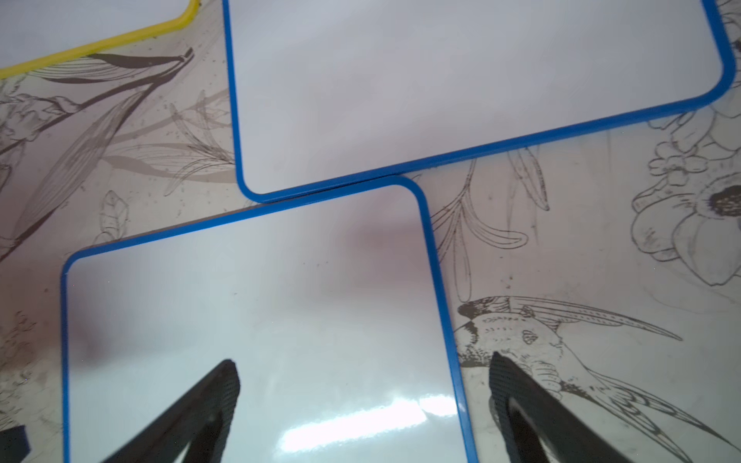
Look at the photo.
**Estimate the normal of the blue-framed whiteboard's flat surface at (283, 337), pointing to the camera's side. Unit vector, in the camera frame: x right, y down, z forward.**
[-0.17, -0.08, -0.98]

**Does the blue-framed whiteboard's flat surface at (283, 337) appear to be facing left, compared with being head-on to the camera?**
Yep

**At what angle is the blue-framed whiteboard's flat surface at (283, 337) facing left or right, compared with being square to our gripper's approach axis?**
13° left

